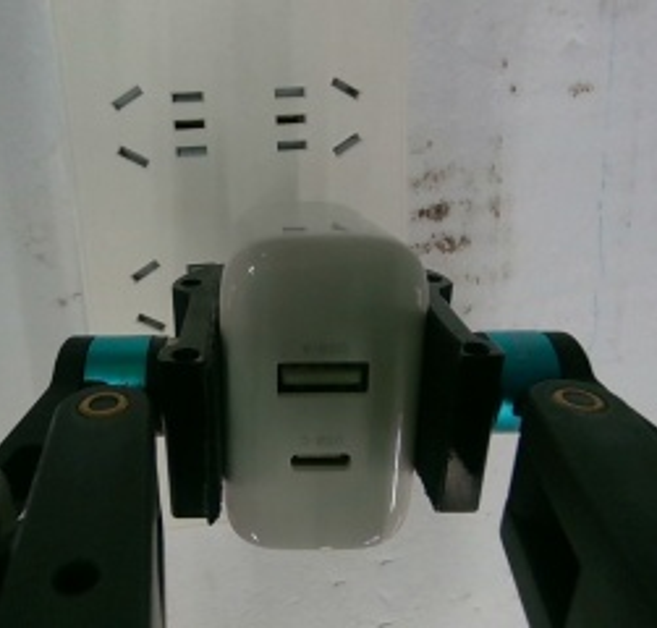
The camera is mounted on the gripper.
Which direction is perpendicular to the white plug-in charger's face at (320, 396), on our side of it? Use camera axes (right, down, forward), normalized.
(0.15, 0.24, -0.96)
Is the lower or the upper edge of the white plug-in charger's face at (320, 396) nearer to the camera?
the upper edge
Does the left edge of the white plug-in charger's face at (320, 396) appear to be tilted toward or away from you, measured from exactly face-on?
toward me
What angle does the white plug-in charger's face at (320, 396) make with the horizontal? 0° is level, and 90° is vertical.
7 degrees
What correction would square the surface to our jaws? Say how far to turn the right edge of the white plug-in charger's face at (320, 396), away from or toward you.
turn it toward me by 1 degree
